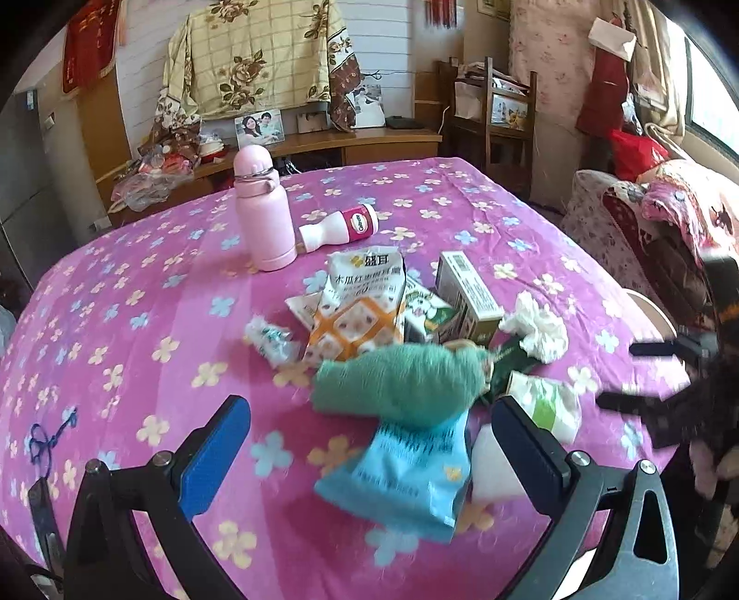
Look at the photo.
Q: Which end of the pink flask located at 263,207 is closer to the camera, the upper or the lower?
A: upper
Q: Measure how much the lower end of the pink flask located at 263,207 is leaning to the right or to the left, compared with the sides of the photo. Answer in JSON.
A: {"direction": "right", "degrees": 14}
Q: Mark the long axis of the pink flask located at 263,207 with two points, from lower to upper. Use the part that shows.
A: 280,268 and 249,145
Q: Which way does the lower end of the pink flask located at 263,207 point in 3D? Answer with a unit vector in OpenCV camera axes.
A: x=0.08, y=0.78, z=0.63
